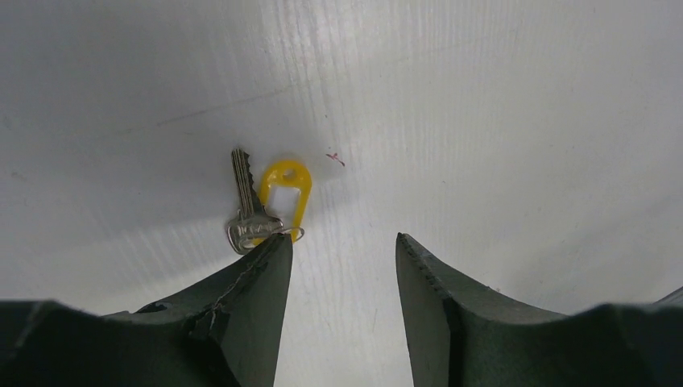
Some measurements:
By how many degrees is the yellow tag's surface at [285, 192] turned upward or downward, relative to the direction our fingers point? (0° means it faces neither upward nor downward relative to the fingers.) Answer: 16 degrees up
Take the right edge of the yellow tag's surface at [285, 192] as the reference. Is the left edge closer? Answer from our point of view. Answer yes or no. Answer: Yes
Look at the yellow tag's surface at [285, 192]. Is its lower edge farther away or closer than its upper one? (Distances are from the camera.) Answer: Farther away
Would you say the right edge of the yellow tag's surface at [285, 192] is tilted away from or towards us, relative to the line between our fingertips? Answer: Away
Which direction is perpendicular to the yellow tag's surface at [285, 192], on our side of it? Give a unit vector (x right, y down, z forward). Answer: x=0.33, y=0.52, z=-0.79
